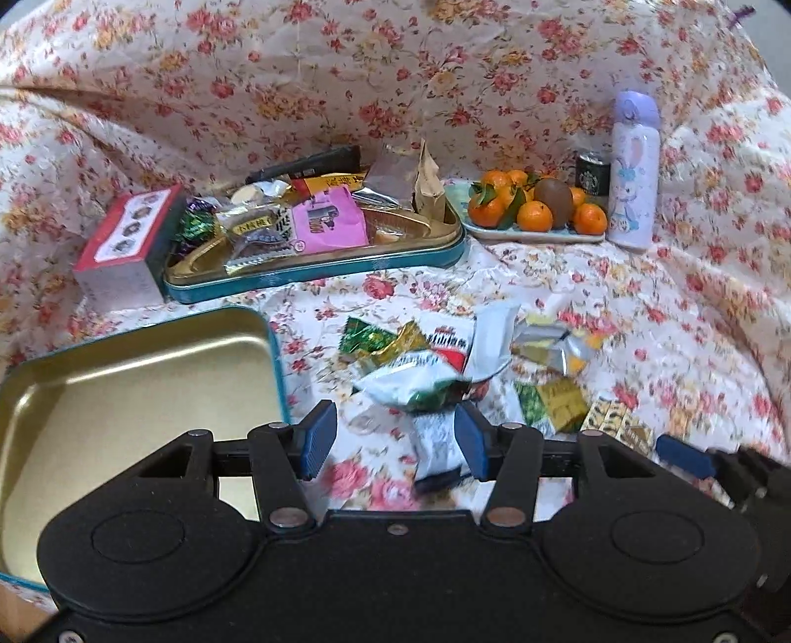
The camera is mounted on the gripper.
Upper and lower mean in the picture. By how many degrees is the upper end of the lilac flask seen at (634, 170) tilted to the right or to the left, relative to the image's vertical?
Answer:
2° right.
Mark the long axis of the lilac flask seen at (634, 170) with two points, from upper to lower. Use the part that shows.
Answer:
(632, 90) and (627, 250)
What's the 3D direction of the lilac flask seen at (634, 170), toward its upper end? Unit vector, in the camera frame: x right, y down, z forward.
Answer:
x=-0.03, y=-0.92, z=-0.40
